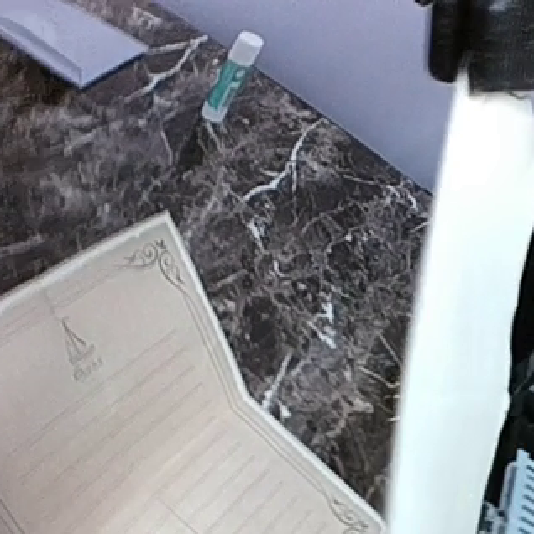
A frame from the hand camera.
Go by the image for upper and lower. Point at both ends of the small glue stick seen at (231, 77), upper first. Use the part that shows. (255, 33) and (209, 121)
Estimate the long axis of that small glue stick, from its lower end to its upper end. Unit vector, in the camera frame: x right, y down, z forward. x=0.39, y=-0.64, z=-0.66
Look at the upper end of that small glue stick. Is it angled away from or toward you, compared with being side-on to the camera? toward
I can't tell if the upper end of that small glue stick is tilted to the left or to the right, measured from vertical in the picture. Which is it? right
